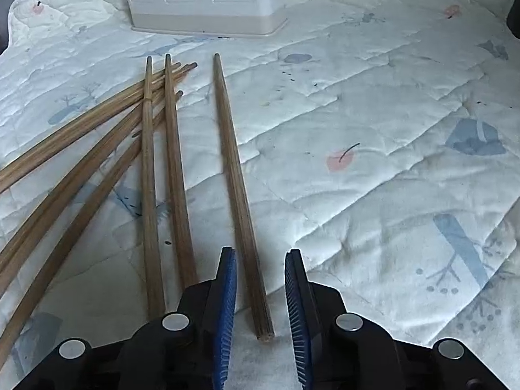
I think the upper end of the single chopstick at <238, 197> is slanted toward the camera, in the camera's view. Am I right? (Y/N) N
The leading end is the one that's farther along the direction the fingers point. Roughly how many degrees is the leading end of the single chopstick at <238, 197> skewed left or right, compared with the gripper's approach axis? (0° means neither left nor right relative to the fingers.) 11° left
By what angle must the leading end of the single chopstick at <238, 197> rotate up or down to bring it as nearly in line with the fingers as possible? turn it 31° down
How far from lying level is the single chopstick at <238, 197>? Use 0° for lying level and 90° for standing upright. 0°
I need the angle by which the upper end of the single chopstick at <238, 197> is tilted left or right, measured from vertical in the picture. 10° left
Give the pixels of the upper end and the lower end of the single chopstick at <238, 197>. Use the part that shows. <214, 54> and <264, 340>
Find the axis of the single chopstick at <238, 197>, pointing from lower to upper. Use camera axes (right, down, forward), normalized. [-0.18, -0.75, 0.64]
